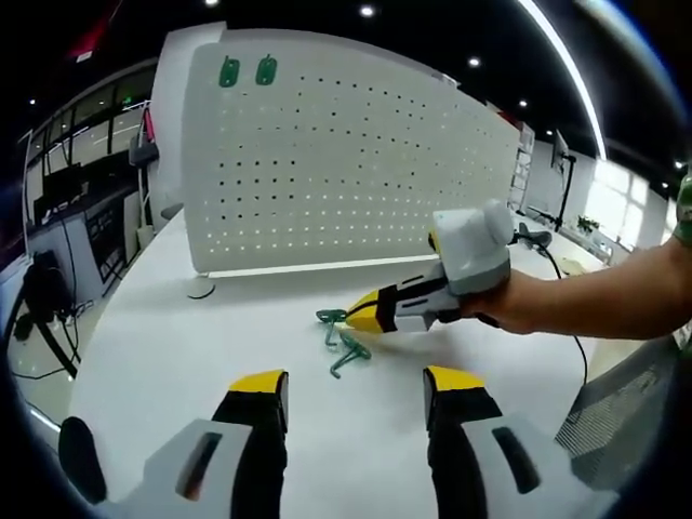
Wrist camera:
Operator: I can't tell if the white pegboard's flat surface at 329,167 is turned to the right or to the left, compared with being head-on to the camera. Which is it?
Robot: To the right
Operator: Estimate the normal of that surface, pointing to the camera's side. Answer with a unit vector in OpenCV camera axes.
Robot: x=0.34, y=0.47, z=-0.81
